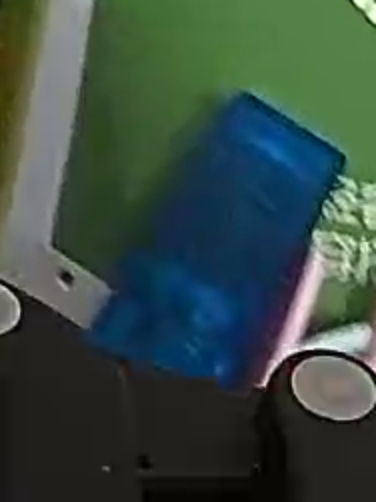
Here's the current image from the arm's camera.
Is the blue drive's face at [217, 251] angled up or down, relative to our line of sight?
Up.
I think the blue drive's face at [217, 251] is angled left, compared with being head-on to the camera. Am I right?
Nope.
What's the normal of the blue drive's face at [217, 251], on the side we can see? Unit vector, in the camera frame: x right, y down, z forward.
(0.30, -0.40, -0.87)
